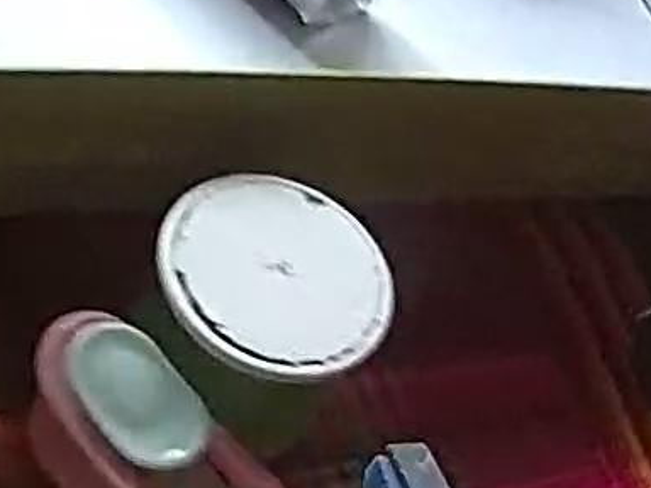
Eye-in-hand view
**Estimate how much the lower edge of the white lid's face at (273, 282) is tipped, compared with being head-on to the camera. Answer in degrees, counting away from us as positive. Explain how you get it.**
Normal (right, down, forward): [0.34, -0.57, -0.75]
Result: -35

